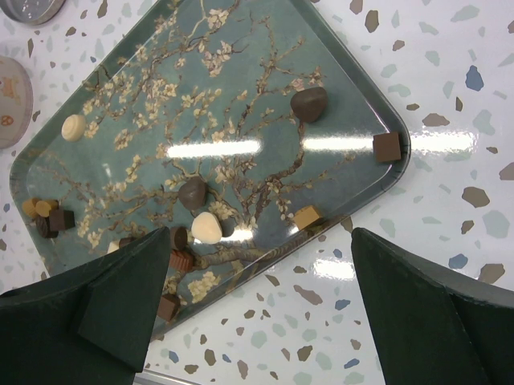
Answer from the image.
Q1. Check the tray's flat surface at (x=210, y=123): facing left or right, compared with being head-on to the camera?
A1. left

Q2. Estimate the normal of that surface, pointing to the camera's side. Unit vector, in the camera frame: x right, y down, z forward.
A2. x=-0.35, y=0.01, z=-0.94

